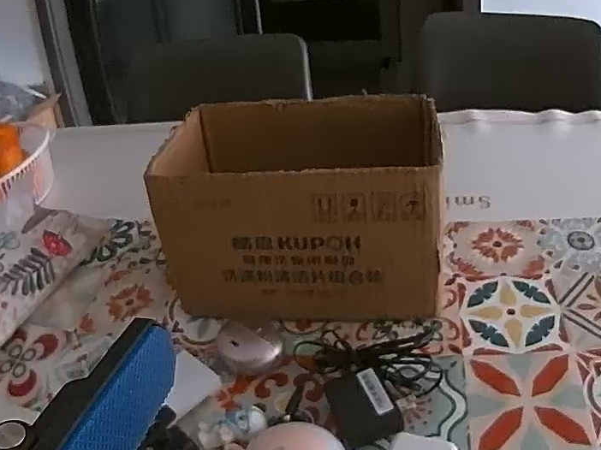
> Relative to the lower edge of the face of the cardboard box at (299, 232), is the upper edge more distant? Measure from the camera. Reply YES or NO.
NO
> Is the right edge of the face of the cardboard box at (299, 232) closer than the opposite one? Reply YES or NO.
YES
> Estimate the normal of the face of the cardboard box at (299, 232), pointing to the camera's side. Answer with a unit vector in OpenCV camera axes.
[-0.18, 0.58, -0.80]
